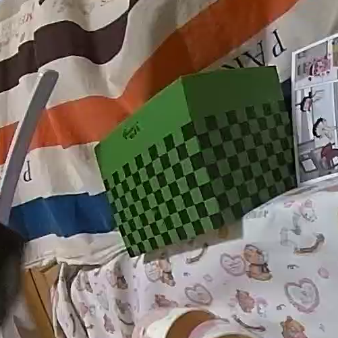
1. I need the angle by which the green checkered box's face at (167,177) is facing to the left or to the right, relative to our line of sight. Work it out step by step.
Normal (right, down, forward): [-0.74, 0.26, -0.61]
Result: 51 degrees to the left.
